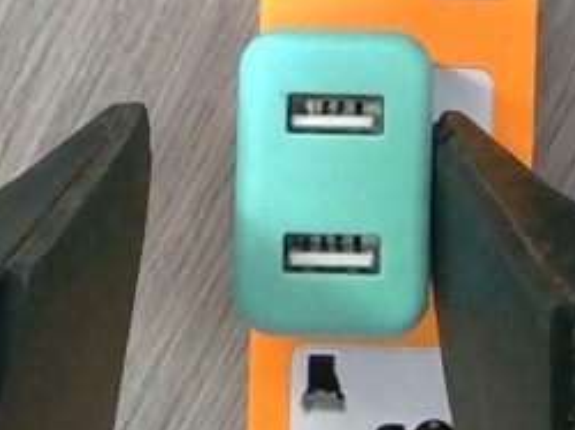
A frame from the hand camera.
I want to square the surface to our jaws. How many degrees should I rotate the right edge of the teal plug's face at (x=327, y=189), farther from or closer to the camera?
turn it farther from the camera by 1°
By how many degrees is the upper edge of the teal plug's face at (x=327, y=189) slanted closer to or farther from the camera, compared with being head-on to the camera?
closer by 6°
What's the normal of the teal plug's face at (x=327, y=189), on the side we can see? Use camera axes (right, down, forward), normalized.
(-0.02, 0.13, -0.99)
